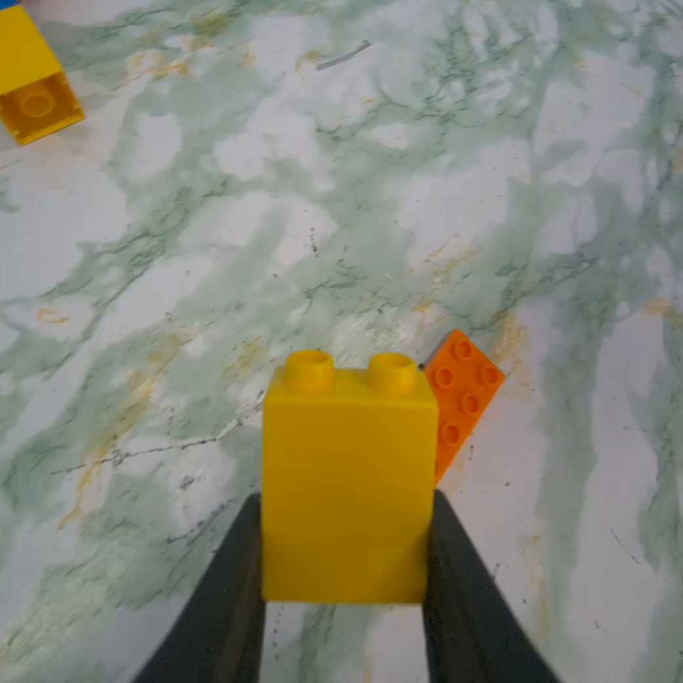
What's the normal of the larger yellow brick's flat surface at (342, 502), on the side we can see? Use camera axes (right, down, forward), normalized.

(0.02, 0.25, -0.97)

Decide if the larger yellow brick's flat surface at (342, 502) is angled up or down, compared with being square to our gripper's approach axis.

up

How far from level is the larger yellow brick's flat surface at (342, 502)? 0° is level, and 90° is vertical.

29 degrees

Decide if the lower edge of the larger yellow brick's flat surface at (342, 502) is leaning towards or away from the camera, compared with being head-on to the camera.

away from the camera

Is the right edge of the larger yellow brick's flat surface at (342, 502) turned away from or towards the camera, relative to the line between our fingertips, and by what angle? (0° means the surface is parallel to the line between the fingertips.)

0 degrees

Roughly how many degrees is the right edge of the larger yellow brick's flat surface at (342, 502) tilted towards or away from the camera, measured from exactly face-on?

away from the camera by 1 degree

